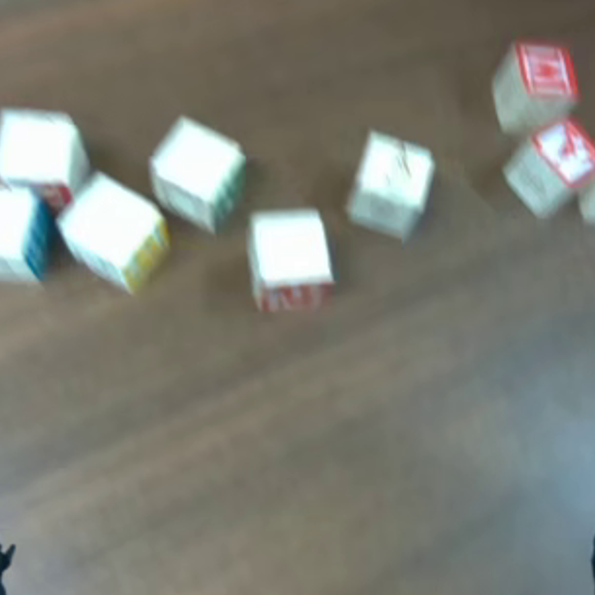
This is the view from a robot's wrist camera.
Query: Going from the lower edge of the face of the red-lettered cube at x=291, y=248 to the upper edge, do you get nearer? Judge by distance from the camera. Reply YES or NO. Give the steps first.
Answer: Normal (right, down, forward): x=0.11, y=-0.37, z=-0.92
Result: NO
